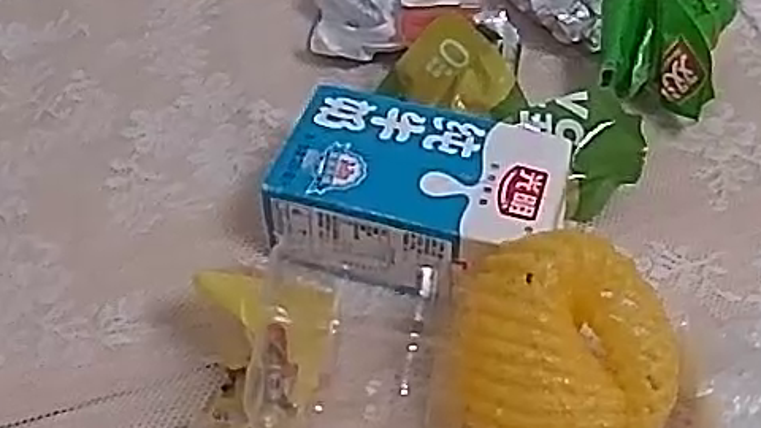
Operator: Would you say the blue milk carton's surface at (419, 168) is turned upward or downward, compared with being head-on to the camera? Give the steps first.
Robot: Normal (right, down, forward): [-0.02, -0.66, -0.75]
Result: Up.
